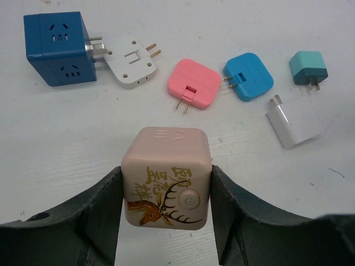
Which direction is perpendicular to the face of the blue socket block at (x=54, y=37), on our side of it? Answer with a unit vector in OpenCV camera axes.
[0.15, -0.29, -0.95]
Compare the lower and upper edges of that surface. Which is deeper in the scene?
The upper edge
